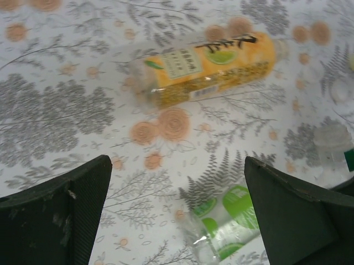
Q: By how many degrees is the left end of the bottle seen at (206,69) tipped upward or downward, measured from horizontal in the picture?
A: 16° down
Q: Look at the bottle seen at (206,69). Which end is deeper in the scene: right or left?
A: right
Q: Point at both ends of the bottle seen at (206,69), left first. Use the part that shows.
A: (134,90) and (288,46)
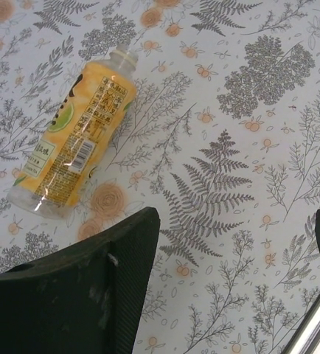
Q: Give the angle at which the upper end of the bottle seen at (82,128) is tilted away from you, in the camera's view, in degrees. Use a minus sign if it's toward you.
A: 7
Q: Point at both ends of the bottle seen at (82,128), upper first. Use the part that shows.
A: (128,46) and (35,213)
